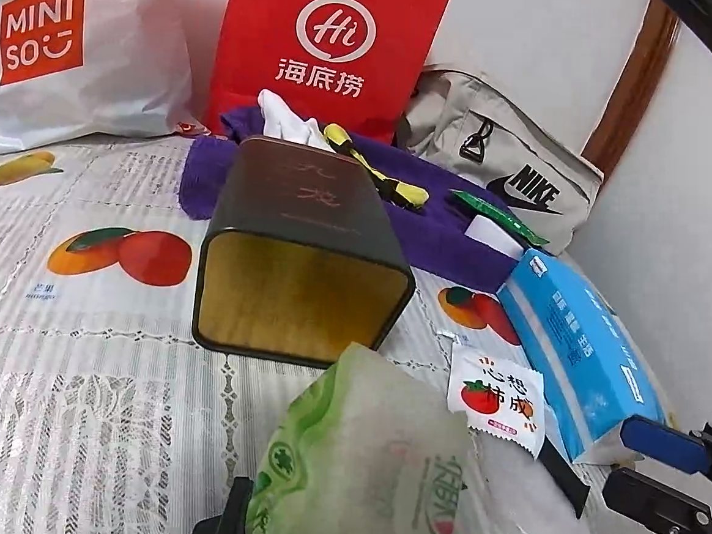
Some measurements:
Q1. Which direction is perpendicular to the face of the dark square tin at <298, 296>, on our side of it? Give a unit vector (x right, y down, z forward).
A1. x=0.12, y=0.59, z=-0.80

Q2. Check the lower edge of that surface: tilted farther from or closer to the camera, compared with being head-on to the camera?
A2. Farther from the camera.

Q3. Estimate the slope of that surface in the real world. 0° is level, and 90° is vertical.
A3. 89 degrees.

